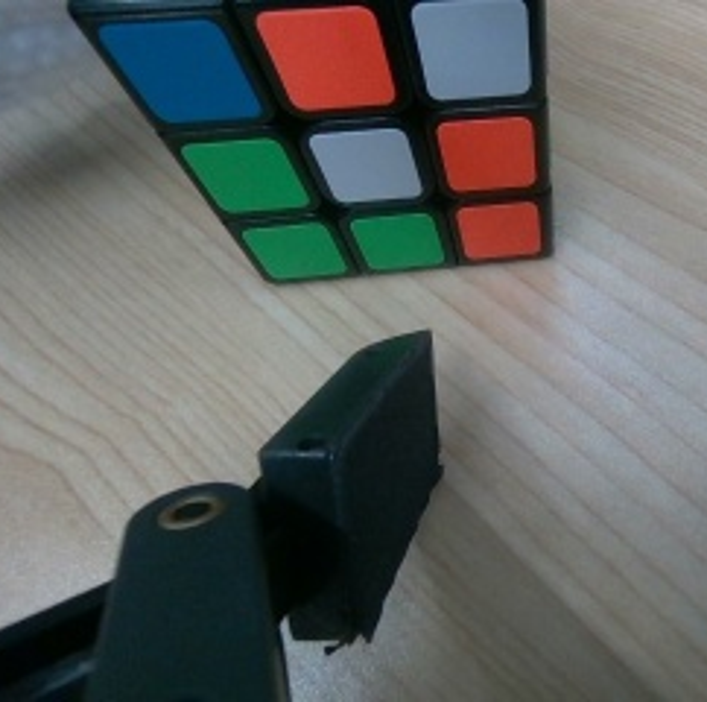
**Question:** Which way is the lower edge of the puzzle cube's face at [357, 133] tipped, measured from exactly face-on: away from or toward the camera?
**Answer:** away

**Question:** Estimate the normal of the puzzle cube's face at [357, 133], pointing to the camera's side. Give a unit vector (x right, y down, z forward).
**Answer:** [-0.06, 0.86, -0.50]

